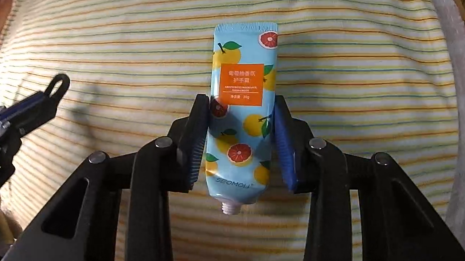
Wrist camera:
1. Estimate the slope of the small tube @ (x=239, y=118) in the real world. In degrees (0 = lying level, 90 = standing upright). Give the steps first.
Ends: upper (x=245, y=20); lower (x=232, y=214)
Axis, lower to upper (right, down, forward): [0.07, -0.99, -0.08]
Up: [-0.17, -0.04, -0.99]
Result: 6°
